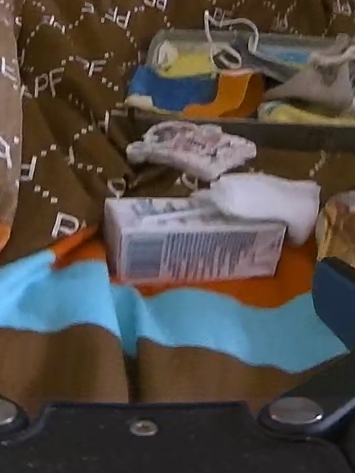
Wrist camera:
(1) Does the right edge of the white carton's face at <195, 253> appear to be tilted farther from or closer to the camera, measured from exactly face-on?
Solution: farther
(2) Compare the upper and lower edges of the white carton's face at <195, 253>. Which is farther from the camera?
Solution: lower
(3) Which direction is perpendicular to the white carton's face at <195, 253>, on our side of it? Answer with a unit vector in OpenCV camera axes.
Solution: x=0.26, y=0.39, z=-0.88
